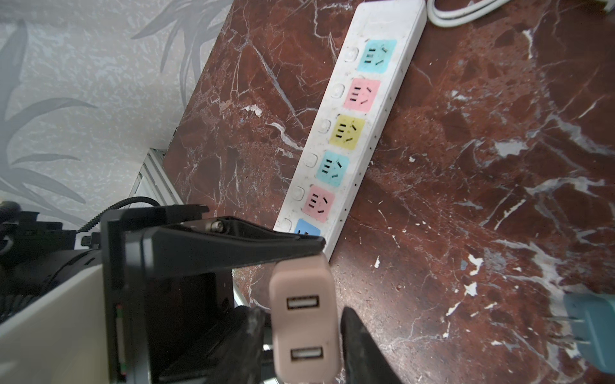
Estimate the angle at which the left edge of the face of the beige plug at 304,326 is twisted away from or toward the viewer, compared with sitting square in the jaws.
3 deg away

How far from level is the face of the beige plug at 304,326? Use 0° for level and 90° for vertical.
31 deg

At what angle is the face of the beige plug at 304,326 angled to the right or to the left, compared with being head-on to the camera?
1 deg left

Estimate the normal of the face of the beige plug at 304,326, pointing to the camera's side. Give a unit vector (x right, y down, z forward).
(0.00, -0.04, -1.00)

